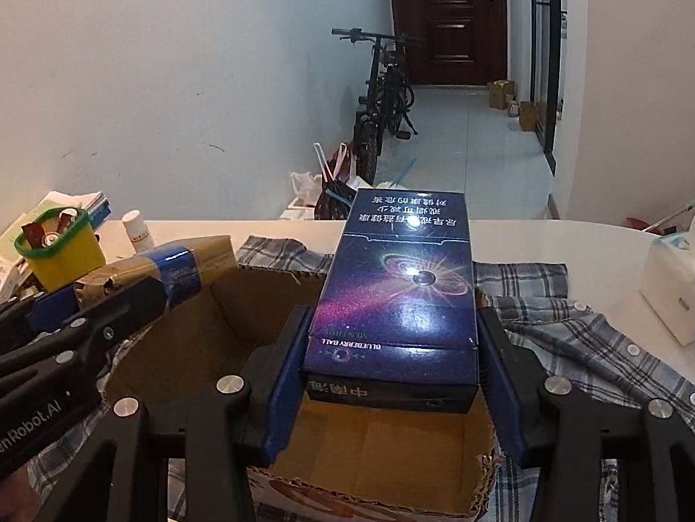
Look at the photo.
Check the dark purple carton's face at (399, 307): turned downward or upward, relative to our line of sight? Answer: up
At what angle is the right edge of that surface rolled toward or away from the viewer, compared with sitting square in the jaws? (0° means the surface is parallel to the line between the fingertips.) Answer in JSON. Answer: {"direction": "toward", "degrees": 1}
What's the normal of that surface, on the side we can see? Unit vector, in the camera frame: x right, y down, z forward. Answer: [-0.08, -0.72, -0.69]
